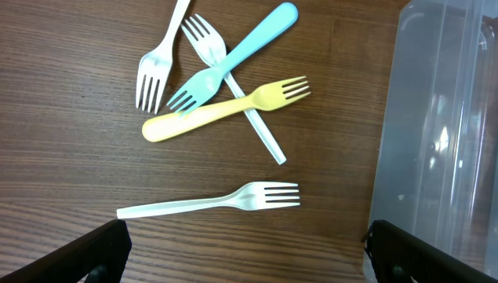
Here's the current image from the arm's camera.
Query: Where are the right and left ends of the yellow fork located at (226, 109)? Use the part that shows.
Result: (308, 84) and (143, 134)
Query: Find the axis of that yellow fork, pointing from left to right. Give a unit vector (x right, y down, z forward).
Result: (0.95, -0.30, 0.09)
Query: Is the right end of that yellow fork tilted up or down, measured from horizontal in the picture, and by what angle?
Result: 17° up
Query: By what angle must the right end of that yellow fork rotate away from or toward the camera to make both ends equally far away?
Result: Turn it 3° toward the camera
